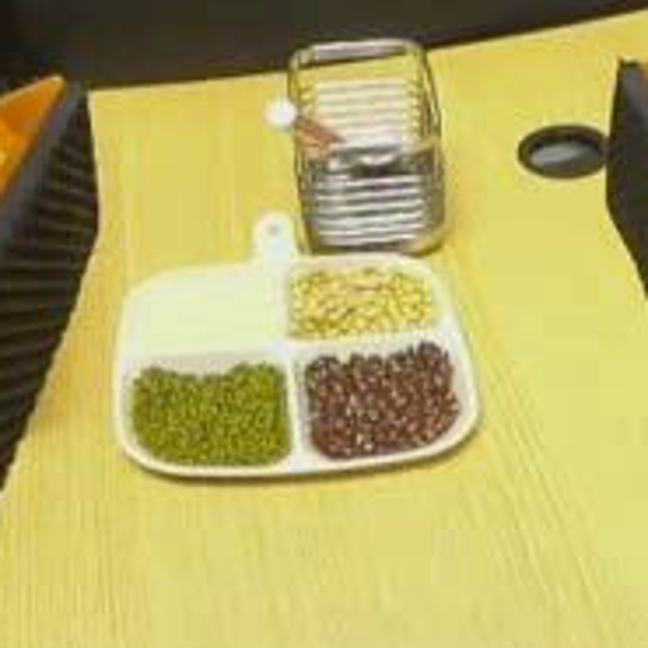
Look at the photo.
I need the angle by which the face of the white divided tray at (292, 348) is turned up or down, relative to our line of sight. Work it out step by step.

Normal (right, down, forward): x=-0.09, y=-0.60, z=-0.80
Result: Up by 36 degrees

